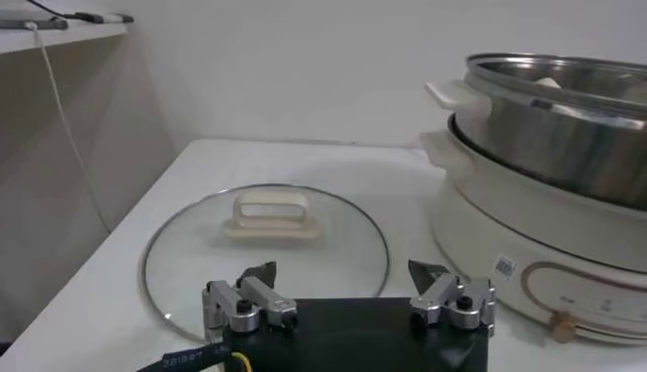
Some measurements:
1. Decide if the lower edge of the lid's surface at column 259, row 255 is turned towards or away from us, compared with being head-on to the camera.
towards us
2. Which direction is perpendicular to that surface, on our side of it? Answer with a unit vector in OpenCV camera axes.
x=0.06, y=-0.86, z=-0.51
